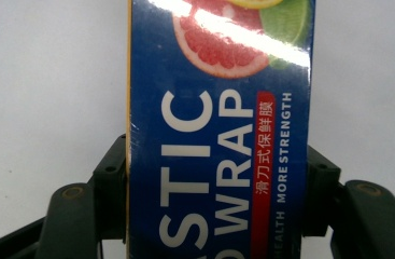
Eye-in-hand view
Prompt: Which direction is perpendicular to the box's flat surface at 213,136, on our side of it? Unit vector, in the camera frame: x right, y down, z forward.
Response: x=0.06, y=0.05, z=-1.00

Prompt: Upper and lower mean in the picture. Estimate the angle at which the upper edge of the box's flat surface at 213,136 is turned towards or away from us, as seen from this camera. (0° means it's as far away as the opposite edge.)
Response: towards by 5°

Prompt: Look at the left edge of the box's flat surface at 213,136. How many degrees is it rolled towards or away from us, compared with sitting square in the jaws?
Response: 0°

